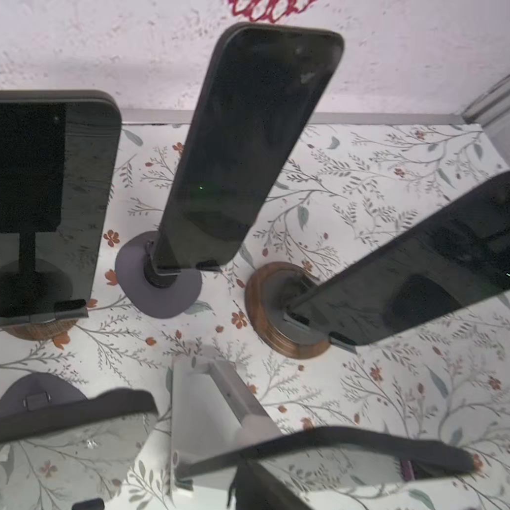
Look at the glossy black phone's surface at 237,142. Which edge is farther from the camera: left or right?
Right
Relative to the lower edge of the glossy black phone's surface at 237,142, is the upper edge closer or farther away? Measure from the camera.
Closer
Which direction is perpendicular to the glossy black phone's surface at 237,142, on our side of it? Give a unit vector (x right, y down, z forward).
(0.46, 0.67, -0.59)
